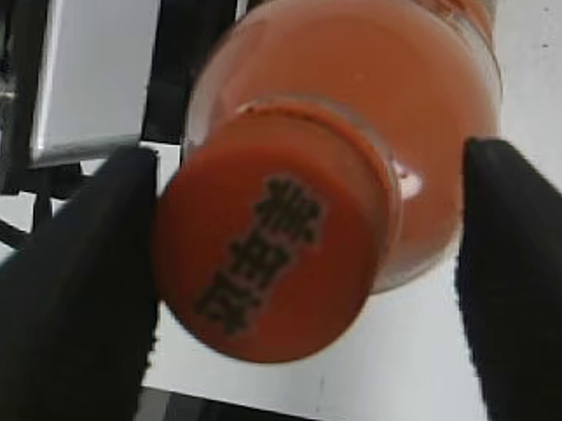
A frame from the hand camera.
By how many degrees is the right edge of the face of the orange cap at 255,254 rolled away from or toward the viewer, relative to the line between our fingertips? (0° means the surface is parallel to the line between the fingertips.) Toward the viewer by 8°
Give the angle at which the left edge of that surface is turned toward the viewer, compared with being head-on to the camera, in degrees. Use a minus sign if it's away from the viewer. -10
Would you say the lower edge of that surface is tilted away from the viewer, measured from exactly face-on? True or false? True
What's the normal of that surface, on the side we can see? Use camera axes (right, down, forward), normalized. [-0.15, 0.19, -0.97]
